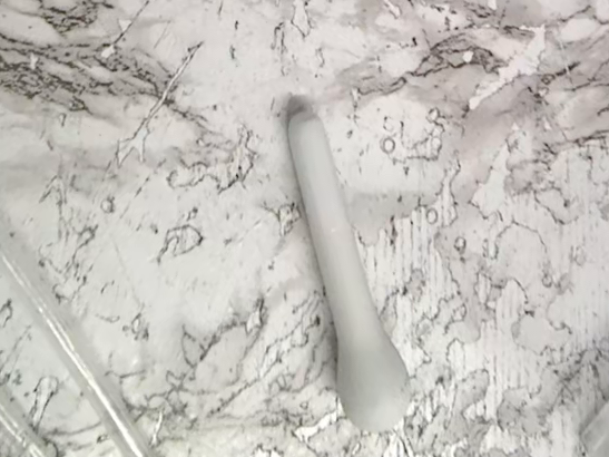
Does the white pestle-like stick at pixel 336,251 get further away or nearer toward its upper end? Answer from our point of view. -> Nearer
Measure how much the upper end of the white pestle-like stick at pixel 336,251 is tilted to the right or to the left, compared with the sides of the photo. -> Left by 15°
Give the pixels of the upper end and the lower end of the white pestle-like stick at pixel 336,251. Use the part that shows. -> 295,100 and 384,429
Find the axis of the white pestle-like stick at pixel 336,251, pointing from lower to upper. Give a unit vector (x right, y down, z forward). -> x=-0.27, y=-0.94, z=-0.20
